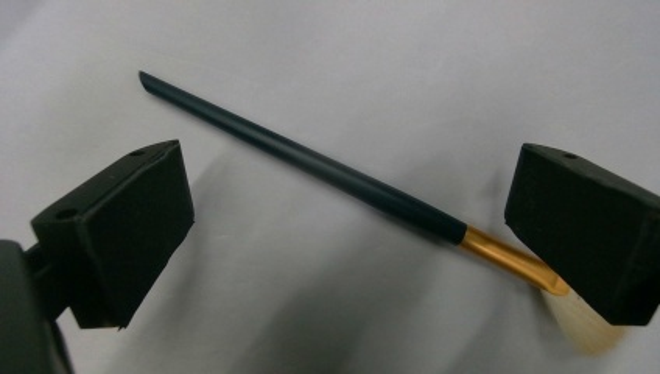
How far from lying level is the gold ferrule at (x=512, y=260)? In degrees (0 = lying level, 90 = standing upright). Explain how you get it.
Ends: left (x=464, y=234); right (x=569, y=290)
Axis, right to left (right, down, forward): (-0.88, -0.47, 0.03)
Up: (0.02, -0.03, -1.00)
Result: 2 degrees
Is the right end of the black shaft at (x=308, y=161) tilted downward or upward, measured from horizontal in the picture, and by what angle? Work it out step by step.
Ends: right (x=463, y=236); left (x=138, y=78)
Result: downward by 26 degrees
